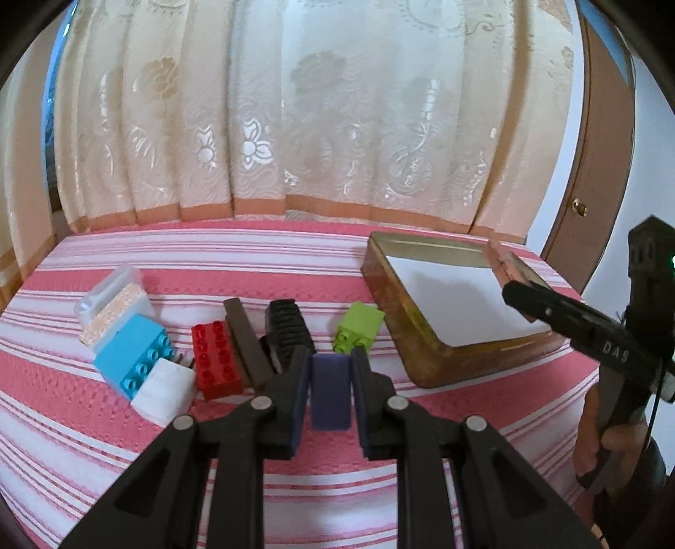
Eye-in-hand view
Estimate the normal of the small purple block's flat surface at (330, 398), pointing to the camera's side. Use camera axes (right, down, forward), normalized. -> (0.05, -0.37, -0.93)
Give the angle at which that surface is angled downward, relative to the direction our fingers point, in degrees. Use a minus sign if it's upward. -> -34
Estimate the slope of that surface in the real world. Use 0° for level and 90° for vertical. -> 35°.
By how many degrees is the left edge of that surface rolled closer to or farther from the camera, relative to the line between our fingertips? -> 0°.
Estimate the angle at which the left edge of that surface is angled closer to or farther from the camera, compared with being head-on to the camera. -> Closer by 1°.
